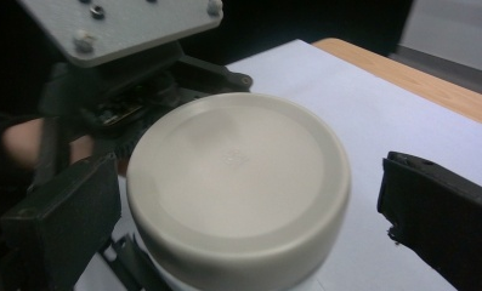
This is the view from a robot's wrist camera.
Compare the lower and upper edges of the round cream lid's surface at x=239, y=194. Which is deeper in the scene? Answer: Upper.
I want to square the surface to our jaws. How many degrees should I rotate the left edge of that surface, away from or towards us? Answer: Turn it 2 degrees towards us.
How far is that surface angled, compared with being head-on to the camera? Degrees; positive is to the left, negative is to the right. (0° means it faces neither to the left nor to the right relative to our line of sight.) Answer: -1
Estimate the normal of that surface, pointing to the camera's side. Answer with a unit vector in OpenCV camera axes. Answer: x=0.02, y=-0.66, z=-0.75
